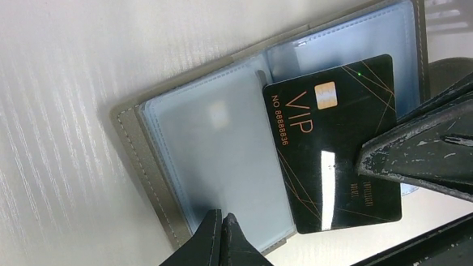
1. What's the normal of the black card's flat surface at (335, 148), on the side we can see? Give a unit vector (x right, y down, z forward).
(-0.07, 0.29, -0.95)
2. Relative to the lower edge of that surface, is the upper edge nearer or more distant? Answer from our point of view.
nearer
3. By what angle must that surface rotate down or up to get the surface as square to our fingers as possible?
turn it 24 degrees down
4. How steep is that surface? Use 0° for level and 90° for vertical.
34 degrees
